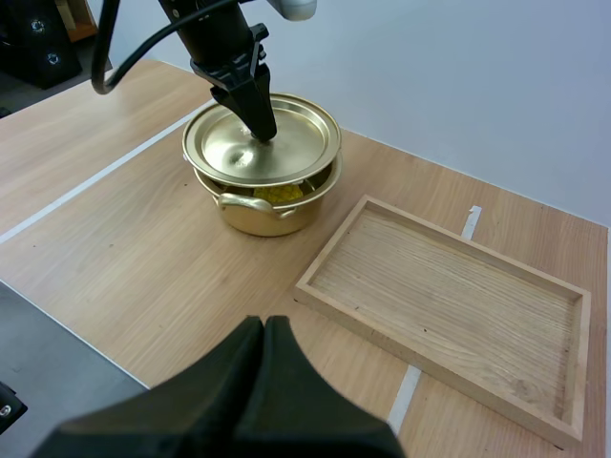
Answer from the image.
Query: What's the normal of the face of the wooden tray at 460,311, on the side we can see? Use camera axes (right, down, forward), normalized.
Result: [0.05, -0.67, -0.74]
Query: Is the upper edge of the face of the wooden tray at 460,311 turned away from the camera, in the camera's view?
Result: Yes.
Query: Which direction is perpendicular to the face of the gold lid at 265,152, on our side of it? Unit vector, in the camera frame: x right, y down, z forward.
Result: [0.05, -0.65, -0.76]
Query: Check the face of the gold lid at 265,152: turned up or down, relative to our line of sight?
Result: Up.
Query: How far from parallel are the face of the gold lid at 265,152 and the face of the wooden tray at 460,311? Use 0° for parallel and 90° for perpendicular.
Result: 1 degree.
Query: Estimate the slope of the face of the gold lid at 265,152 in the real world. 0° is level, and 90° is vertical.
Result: 1 degree.
